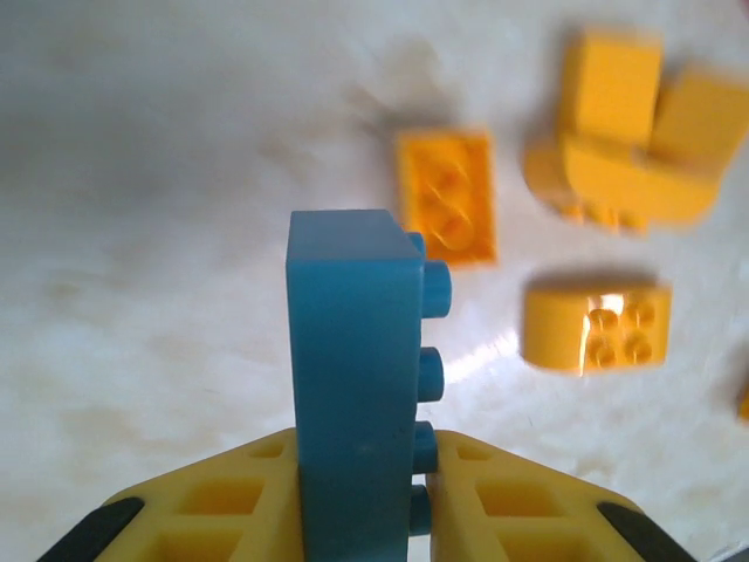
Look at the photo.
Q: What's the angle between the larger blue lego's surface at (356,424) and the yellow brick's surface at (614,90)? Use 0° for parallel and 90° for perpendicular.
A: 7°
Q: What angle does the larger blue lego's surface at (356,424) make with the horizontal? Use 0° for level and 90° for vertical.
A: 7°
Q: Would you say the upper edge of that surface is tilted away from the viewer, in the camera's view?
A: no
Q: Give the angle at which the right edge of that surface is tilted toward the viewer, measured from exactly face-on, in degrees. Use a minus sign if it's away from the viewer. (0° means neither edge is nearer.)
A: -3
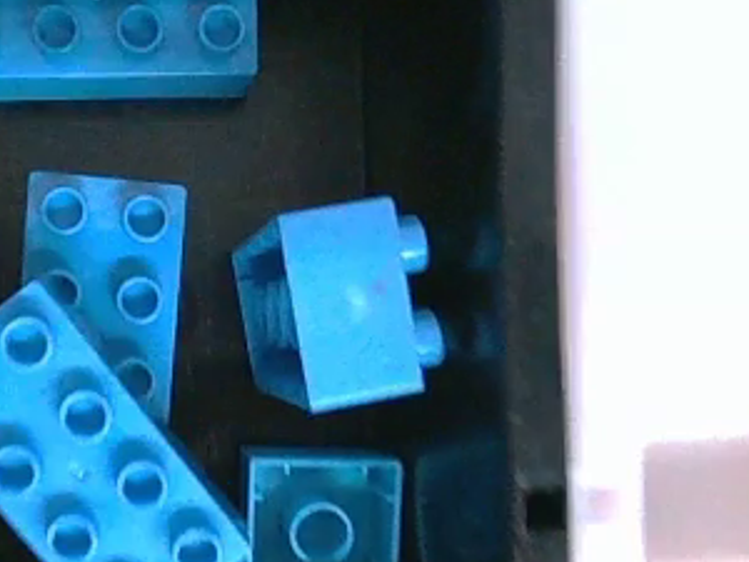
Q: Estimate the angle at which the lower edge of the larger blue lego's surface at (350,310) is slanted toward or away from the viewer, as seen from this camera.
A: 2° toward
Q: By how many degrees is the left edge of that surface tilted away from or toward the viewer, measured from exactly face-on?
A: 12° toward
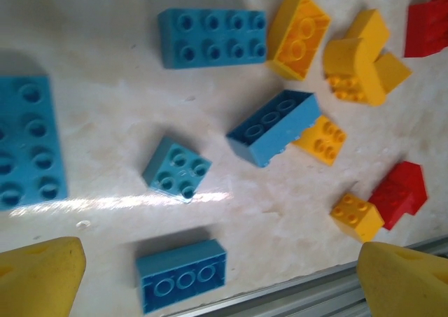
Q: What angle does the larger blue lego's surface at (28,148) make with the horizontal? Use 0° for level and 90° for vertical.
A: 2°
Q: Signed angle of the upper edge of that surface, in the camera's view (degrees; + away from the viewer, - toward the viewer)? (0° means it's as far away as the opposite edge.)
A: -16
